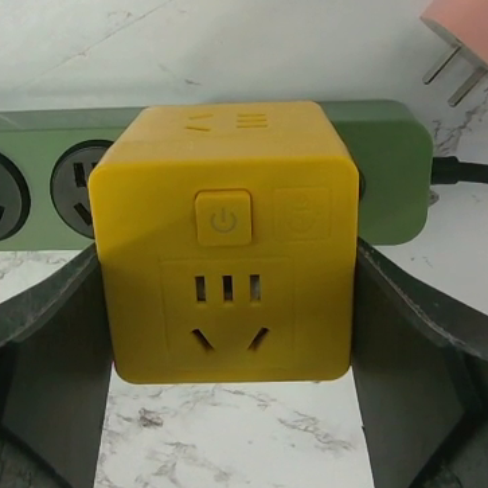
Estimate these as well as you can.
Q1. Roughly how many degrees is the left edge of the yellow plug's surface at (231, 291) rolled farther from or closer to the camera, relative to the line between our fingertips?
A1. 1° farther.

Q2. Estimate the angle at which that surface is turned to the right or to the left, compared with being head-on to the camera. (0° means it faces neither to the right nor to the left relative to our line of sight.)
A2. 1° left.

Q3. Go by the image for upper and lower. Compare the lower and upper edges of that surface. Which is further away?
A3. Lower.

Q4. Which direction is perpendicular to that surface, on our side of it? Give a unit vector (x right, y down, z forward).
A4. [0.00, 0.42, -0.91]

